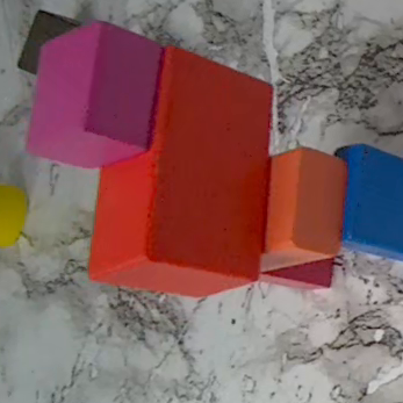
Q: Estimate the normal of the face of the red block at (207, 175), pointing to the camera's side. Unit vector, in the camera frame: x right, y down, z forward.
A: [0.49, -0.21, -0.85]
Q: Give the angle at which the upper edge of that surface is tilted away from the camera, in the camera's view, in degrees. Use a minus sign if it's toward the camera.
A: 15
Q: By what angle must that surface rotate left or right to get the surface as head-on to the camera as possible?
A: turn it left by 30 degrees
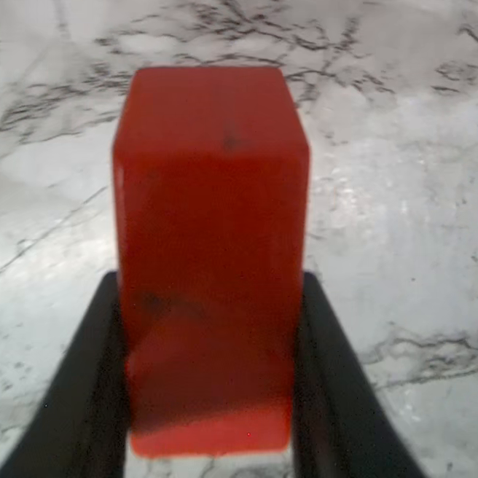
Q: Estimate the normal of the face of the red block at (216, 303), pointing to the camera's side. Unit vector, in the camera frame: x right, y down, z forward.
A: [0.03, 0.63, -0.77]
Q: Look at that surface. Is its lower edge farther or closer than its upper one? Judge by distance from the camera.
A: farther
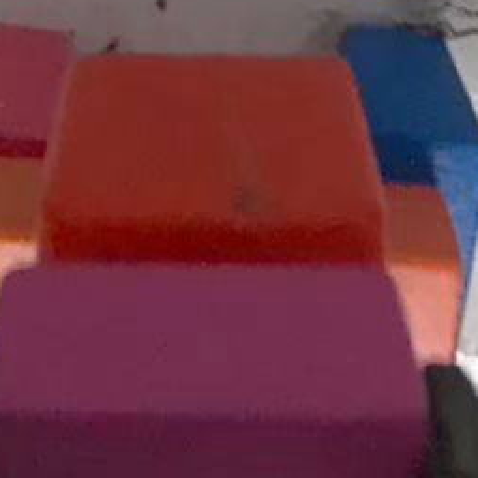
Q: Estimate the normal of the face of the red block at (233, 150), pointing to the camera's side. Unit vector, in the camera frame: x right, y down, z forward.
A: [0.03, -0.81, -0.59]
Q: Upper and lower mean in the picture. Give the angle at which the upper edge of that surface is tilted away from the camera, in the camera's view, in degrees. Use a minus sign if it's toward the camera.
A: 57
